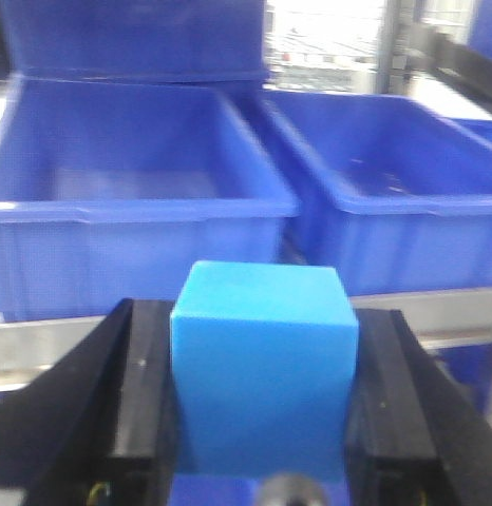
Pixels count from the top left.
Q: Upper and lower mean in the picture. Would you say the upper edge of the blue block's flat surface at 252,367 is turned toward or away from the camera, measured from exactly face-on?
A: toward
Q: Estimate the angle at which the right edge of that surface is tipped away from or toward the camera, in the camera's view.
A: away by 2°
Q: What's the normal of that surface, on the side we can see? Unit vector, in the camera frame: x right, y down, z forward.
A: x=0.02, y=0.40, z=-0.91
